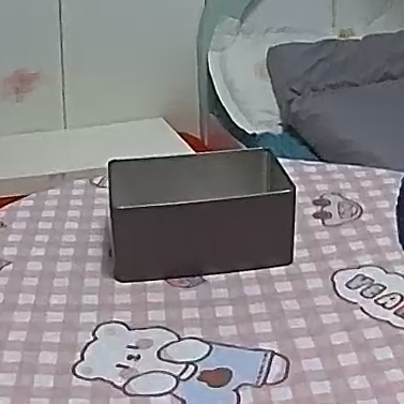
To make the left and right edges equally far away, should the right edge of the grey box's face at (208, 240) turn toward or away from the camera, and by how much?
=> turn it toward the camera by 11 deg
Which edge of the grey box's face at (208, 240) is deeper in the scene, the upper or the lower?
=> lower
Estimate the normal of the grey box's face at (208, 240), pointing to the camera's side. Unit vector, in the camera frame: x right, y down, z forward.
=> (0.16, 0.43, -0.89)
